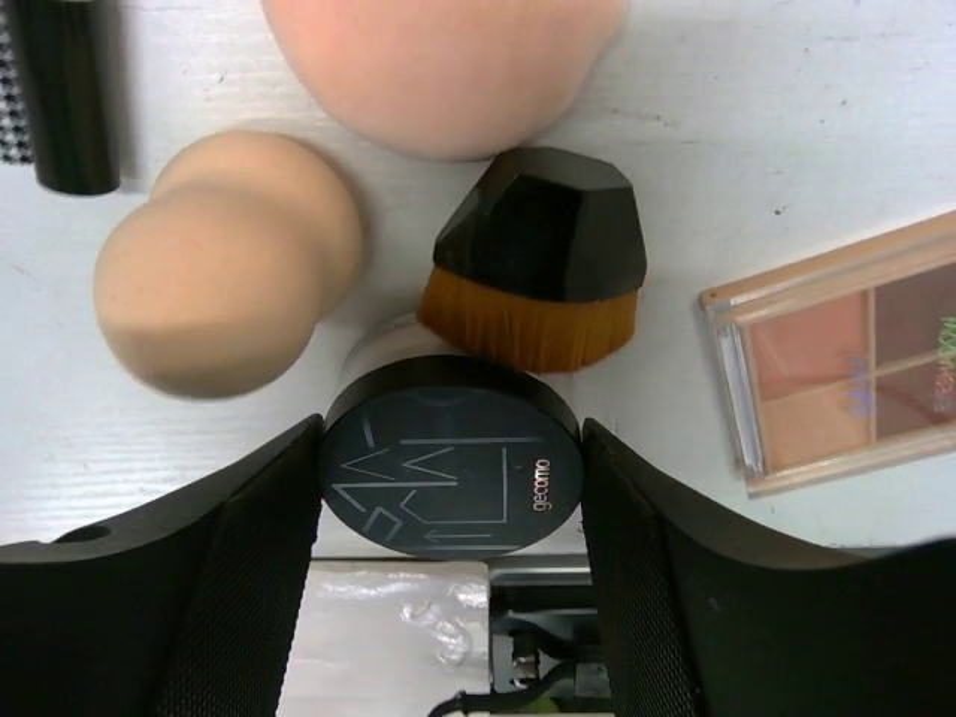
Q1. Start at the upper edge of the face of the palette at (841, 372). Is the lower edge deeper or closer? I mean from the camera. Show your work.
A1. Normal (right, down, forward): x=0.00, y=0.57, z=-0.82
Result: deeper

